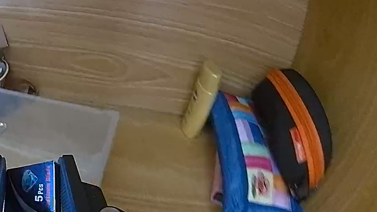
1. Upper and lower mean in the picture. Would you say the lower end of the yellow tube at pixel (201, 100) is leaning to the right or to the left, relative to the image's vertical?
to the left
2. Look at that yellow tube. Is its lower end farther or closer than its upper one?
farther
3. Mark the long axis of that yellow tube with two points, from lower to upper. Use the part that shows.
(186, 137) and (213, 62)
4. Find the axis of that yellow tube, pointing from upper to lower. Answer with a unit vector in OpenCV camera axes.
x=-0.29, y=0.81, z=0.51
